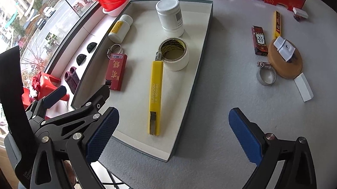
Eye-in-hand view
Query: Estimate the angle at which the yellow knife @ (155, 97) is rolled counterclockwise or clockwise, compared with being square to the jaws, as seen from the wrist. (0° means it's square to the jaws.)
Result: Clockwise by 4°.
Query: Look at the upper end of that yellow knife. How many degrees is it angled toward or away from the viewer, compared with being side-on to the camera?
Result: Toward the viewer by 4°.
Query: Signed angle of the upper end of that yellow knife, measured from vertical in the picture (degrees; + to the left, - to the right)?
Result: -4
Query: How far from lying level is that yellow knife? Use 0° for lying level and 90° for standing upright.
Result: 15°.
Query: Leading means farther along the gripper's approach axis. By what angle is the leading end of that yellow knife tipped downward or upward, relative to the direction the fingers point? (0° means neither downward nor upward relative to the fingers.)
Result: Upward by 66°.
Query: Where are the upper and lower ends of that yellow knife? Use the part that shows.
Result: (158, 60) and (153, 135)
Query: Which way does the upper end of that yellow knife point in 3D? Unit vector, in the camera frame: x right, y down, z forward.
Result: [0.07, -1.00, -0.03]
